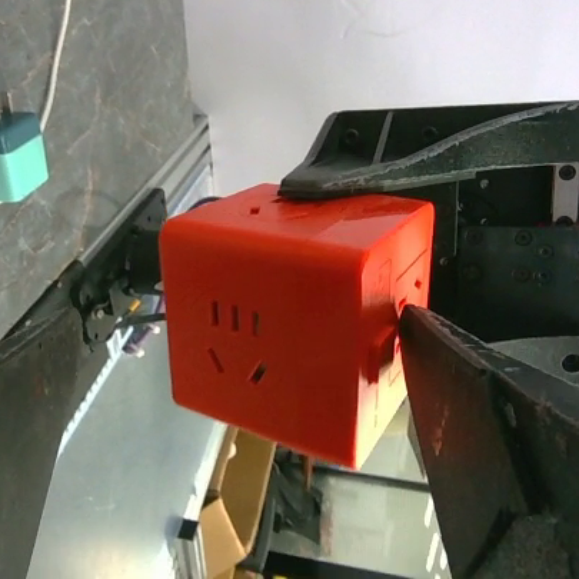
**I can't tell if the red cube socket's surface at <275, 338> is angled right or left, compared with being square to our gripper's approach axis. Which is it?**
left

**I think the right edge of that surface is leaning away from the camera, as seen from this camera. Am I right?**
no

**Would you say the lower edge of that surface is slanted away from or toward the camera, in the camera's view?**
away from the camera

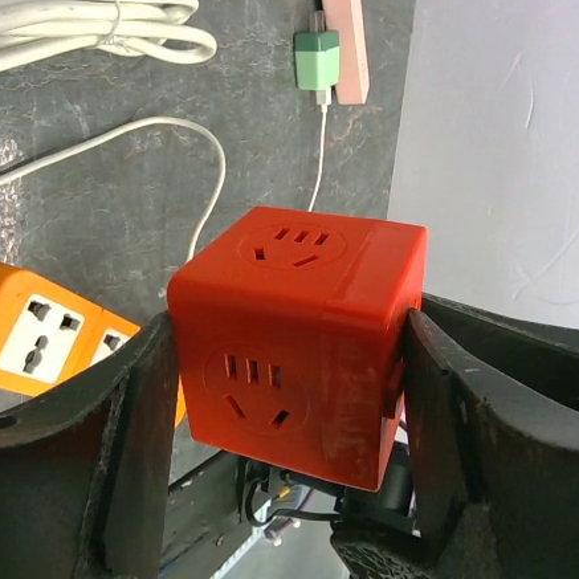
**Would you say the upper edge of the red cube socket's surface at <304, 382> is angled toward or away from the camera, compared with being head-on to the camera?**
toward the camera

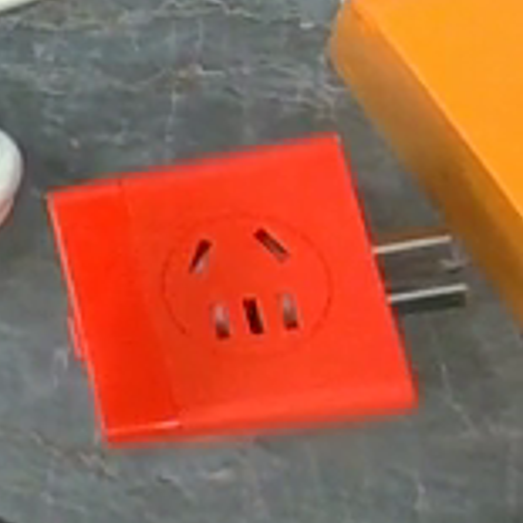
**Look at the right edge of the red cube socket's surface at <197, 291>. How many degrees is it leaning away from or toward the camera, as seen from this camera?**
0°

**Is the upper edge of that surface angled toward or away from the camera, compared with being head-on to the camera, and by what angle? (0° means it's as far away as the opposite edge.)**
8° away from the camera

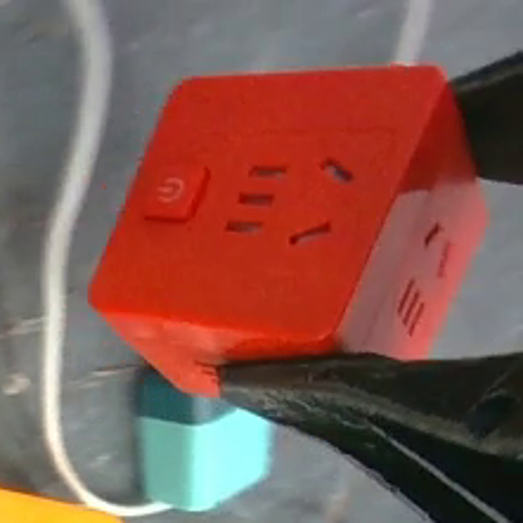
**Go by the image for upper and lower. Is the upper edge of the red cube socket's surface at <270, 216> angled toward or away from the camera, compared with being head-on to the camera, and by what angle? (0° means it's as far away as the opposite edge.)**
29° away from the camera

